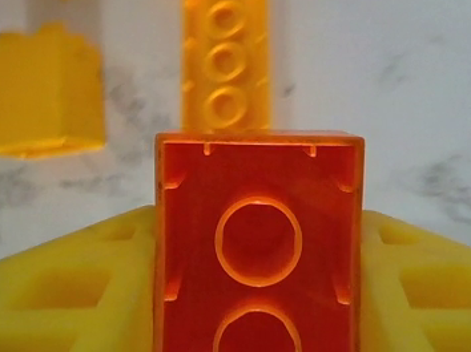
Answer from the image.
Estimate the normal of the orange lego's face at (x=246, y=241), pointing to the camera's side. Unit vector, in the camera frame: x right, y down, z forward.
x=-0.09, y=0.18, z=-0.98
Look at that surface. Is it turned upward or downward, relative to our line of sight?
Down
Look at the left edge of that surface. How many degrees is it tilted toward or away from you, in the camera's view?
Away by 4 degrees
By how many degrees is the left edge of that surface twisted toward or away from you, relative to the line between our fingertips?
Away by 3 degrees
